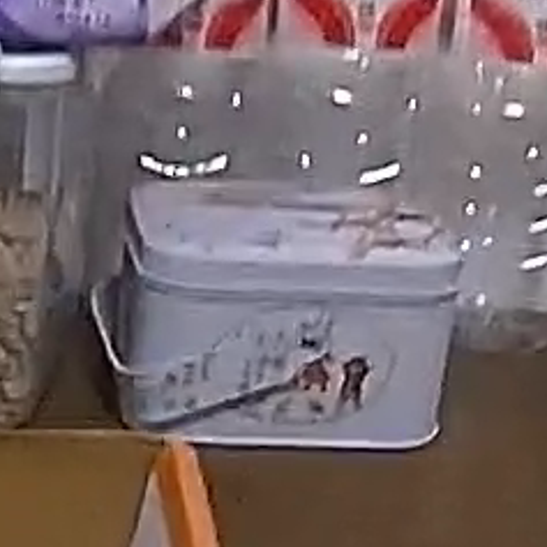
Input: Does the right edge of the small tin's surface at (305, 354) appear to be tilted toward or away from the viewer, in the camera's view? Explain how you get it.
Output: Normal (right, down, forward): [0.22, 0.27, -0.94]
Result: away
